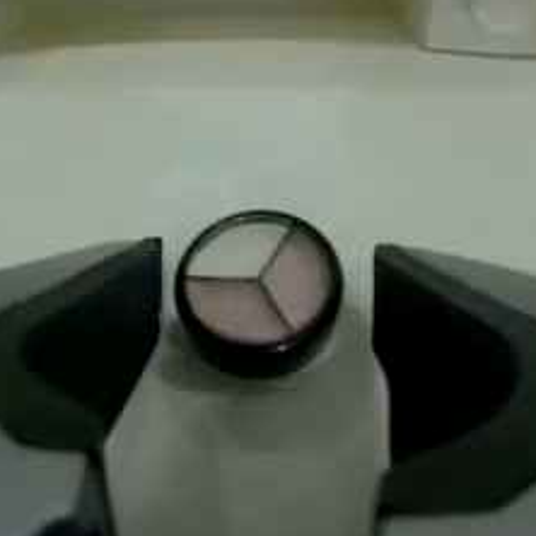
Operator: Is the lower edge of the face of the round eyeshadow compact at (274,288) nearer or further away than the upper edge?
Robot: nearer
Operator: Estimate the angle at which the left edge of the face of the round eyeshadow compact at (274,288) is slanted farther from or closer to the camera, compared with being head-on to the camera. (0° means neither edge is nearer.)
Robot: 2 deg farther
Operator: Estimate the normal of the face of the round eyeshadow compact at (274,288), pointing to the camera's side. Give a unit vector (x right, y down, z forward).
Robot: x=-0.04, y=-0.62, z=-0.79
